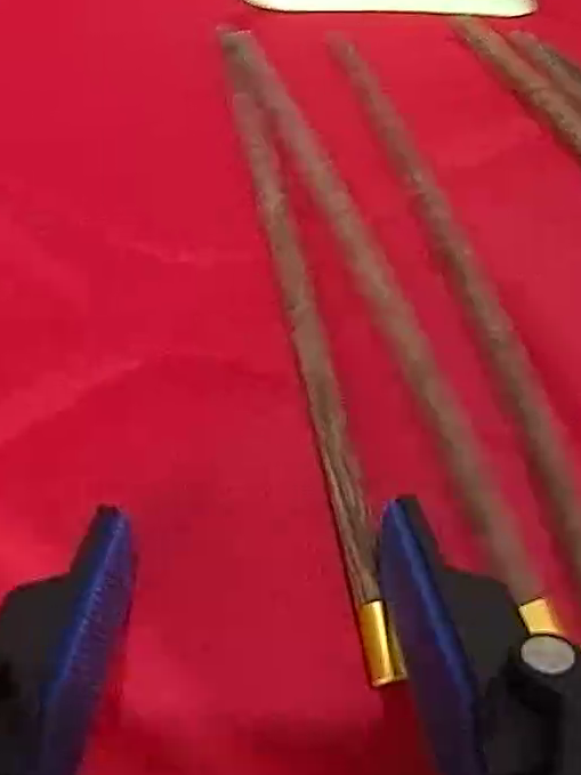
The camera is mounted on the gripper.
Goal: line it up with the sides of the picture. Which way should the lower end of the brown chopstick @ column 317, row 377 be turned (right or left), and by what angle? Turn it 14 degrees left
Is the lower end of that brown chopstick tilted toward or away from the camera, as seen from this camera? Toward
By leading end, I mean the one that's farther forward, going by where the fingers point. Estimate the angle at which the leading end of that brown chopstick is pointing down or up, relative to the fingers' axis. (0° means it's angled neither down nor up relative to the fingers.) 36 degrees up
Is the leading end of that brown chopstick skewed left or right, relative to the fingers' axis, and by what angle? 9 degrees left
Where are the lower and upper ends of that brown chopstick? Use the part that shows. column 387, row 685 and column 239, row 71
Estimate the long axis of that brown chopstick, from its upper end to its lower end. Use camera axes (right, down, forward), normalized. [0.17, 0.80, -0.57]
